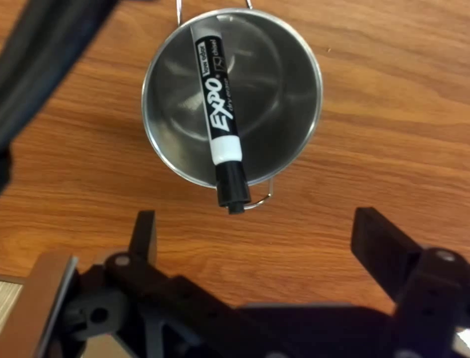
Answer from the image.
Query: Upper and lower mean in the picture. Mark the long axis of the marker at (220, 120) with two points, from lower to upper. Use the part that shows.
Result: (237, 213) and (203, 18)
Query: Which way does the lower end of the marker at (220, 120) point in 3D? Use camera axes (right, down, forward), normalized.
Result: (0.17, 0.97, -0.20)
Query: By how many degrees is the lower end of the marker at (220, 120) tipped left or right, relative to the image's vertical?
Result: 10 degrees right
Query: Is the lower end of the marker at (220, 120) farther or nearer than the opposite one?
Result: nearer
